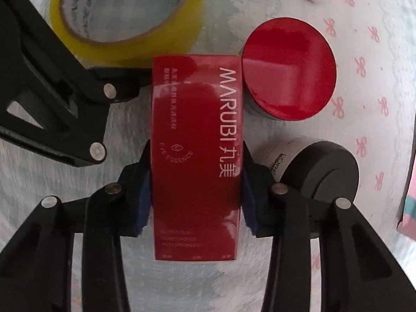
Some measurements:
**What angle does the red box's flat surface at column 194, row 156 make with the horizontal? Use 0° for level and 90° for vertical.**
3°.

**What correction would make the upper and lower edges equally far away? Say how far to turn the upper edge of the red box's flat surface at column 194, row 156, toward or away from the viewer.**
Turn it away from the viewer by 8°.

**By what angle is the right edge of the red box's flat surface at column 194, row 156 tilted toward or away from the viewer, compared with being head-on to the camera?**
Toward the viewer by 4°.

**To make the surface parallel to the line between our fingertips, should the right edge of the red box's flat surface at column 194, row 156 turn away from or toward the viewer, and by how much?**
Turn it away from the viewer by 4°.

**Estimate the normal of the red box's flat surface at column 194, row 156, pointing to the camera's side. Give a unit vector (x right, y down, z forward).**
[-0.01, 0.13, -0.99]

